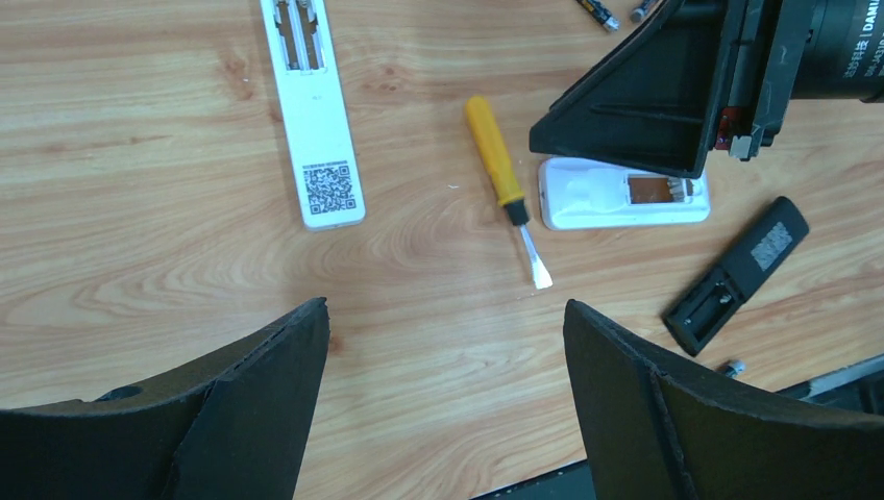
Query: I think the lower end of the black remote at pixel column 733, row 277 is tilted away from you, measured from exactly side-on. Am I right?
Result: nope
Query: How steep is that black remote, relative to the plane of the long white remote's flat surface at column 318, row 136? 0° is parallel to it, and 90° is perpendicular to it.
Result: 5°
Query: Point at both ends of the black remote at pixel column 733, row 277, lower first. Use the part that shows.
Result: column 674, row 343 and column 798, row 204
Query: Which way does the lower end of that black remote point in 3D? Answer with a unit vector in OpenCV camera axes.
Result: x=-0.73, y=0.66, z=-0.19
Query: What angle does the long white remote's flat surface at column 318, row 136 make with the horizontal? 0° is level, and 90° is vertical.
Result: 2°
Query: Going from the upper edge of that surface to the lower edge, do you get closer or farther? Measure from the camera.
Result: closer
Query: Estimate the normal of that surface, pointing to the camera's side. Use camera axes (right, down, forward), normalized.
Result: x=0.28, y=-0.10, z=-0.95
